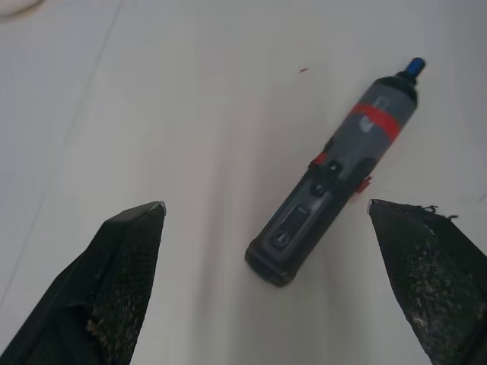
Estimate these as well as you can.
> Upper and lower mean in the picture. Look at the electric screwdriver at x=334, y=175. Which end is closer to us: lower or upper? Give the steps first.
Ends: lower x=259, y=275; upper x=420, y=58
Axis, upper to lower (right, down, forward): [-0.62, 0.77, -0.16]
Result: The lower end.
